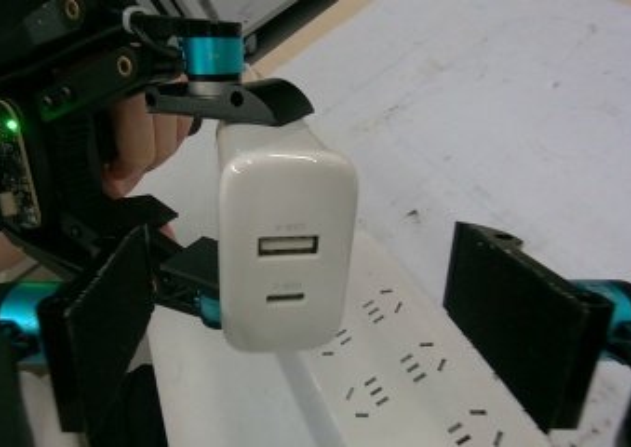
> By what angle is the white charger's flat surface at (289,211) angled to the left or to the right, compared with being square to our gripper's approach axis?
6° to the right
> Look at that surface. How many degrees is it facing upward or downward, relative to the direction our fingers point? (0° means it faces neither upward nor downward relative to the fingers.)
4° downward
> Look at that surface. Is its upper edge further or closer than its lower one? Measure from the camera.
Closer
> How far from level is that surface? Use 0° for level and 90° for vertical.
67°
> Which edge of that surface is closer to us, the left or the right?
The left edge
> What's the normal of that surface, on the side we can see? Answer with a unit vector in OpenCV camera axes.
(0.25, 0.37, -0.89)
